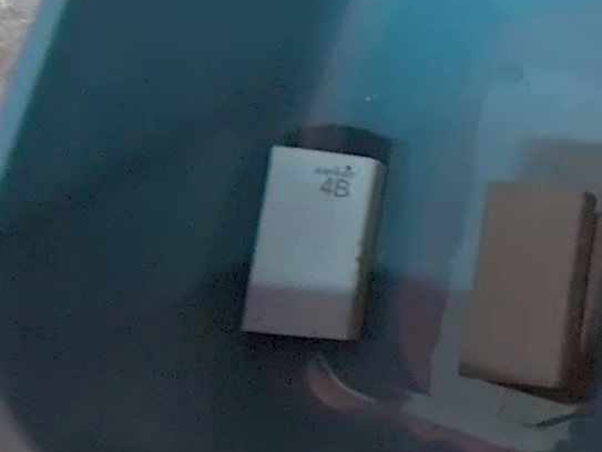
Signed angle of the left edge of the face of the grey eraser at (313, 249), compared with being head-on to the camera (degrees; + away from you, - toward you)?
24

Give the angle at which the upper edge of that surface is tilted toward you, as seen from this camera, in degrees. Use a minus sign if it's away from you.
-7

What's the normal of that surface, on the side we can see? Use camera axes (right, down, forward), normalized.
(-0.41, -0.14, -0.90)

